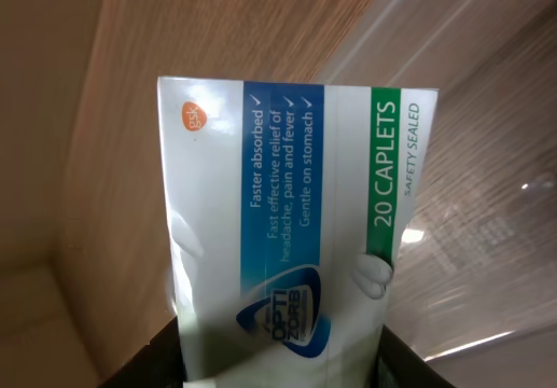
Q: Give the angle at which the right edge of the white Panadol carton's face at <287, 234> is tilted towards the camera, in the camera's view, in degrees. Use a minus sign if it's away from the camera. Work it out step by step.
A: Normal (right, down, forward): (0.00, 0.07, -1.00)
Result: -1
